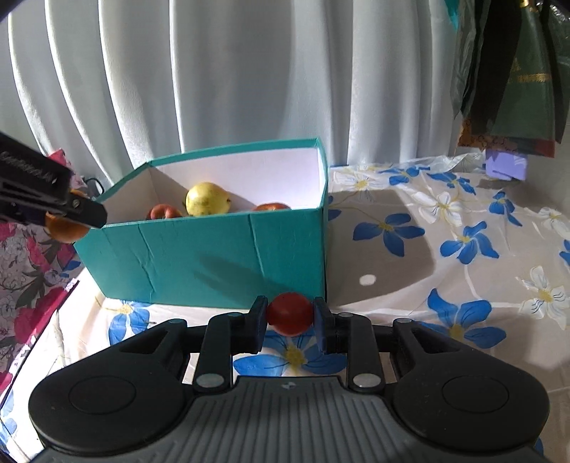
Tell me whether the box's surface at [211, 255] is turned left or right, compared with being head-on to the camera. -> Left.
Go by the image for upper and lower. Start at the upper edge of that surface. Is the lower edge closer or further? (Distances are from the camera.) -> Further.
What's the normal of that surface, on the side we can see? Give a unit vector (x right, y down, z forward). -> [-0.08, 0.57, -0.82]
